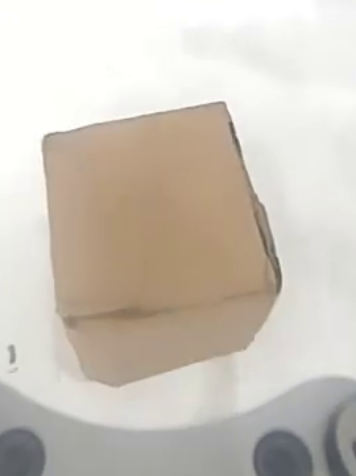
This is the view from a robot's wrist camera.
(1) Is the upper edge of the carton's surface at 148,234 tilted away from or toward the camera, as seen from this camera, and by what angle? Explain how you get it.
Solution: Normal (right, down, forward): [0.03, -0.31, -0.95]
Result: 18° away.
